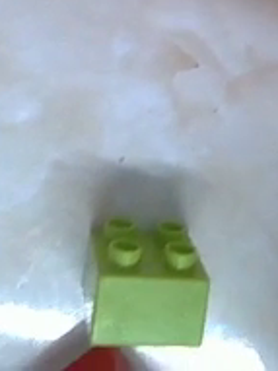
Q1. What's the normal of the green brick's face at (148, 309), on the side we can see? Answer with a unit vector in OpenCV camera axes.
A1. (0.11, 0.34, -0.93)

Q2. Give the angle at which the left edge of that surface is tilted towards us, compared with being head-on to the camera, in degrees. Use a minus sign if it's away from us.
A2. 8

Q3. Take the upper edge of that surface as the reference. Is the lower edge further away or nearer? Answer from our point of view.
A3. Further away

